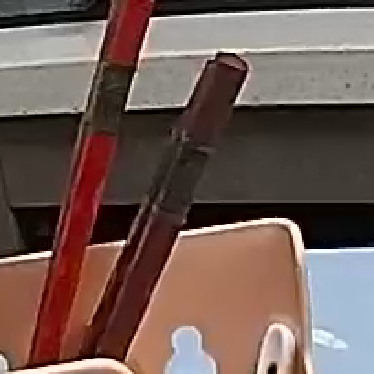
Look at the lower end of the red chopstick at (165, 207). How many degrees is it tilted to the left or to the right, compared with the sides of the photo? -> 24 deg left
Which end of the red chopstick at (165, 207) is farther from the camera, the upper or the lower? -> lower
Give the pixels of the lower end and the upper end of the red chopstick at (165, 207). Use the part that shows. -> (98, 362) and (233, 53)
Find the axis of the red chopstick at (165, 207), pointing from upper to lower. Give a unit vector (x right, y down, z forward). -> x=-0.37, y=0.83, z=0.42
